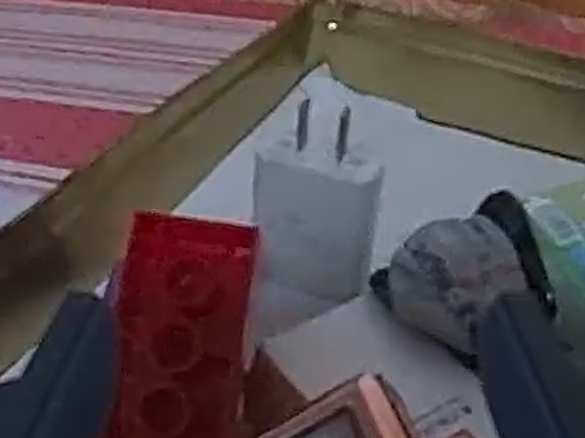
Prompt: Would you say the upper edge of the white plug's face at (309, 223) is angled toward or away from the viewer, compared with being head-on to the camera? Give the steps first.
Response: Normal (right, down, forward): x=-0.35, y=0.46, z=-0.82
Result: toward the viewer

